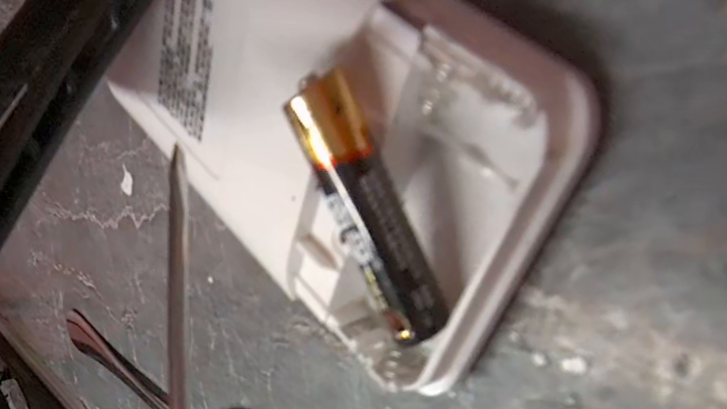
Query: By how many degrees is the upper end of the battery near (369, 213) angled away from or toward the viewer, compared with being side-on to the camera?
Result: toward by 4 degrees
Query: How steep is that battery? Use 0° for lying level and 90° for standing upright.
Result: 16 degrees
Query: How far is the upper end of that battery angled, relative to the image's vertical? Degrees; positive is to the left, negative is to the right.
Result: 24
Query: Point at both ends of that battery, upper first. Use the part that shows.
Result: (308, 77) and (425, 339)
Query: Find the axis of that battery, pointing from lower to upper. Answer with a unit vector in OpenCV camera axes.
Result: [-0.47, -0.88, -0.06]
